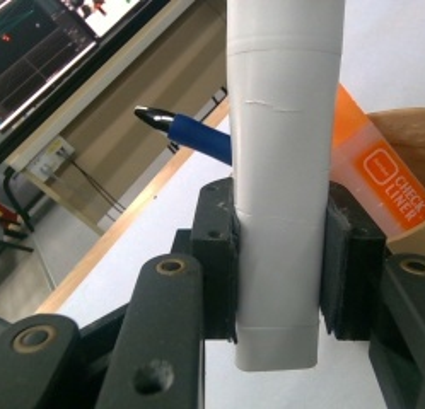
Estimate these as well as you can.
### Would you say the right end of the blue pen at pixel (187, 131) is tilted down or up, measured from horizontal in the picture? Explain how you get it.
Ends: right (236, 152); left (135, 109)
Result: down

